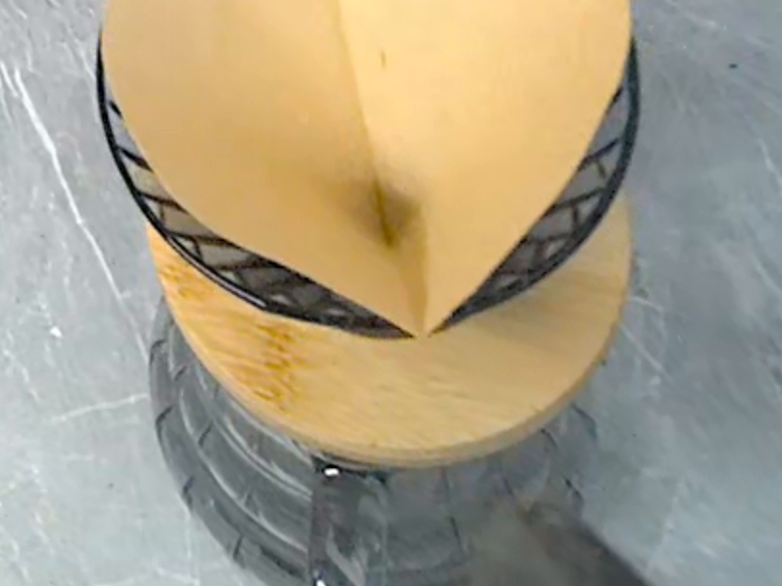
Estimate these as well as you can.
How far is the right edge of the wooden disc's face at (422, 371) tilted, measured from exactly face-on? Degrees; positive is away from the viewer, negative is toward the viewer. 2
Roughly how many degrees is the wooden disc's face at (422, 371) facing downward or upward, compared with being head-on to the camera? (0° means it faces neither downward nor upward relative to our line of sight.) up by 19°
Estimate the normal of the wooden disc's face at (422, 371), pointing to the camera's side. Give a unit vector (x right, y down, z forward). (0.02, -0.37, -0.93)
